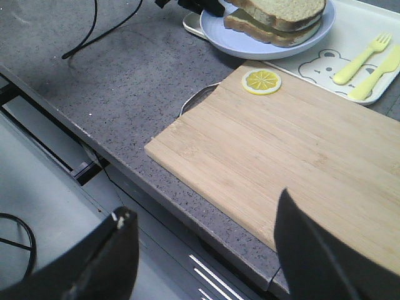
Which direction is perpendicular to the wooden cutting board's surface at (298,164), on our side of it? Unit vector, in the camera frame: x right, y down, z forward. [-0.07, -0.61, -0.79]
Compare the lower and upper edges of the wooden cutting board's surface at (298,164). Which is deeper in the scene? The upper edge.
